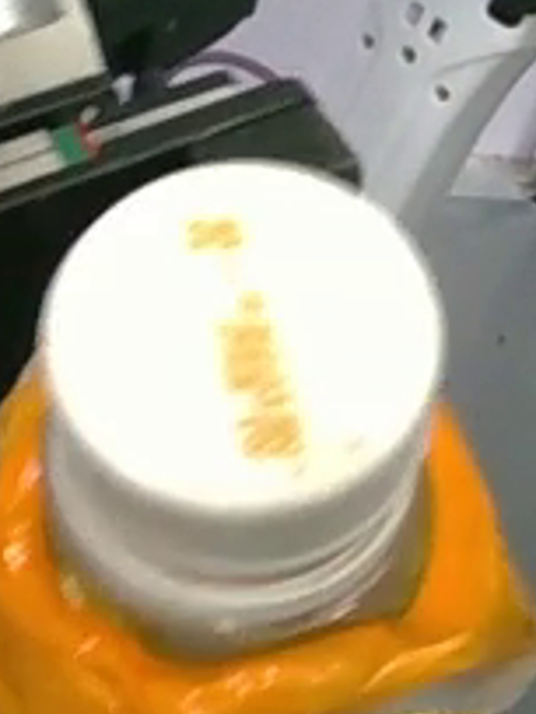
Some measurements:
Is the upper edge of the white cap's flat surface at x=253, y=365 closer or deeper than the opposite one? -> deeper
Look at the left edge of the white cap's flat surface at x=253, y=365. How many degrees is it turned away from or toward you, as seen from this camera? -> 0°
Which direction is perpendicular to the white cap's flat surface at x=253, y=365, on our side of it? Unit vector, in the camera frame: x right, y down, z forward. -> [0.02, -0.36, -0.93]
